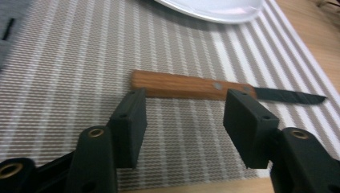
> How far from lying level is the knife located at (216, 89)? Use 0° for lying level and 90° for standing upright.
2 degrees
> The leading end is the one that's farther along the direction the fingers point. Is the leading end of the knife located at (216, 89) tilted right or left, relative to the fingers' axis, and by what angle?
Right by 71 degrees
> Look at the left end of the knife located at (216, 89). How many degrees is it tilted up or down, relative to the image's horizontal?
Up by 5 degrees
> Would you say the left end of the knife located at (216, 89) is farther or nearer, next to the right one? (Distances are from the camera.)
Nearer
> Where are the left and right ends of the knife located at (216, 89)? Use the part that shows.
(131, 82) and (325, 98)
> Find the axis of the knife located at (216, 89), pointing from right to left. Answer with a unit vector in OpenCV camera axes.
x=-0.93, y=-0.06, z=-0.36
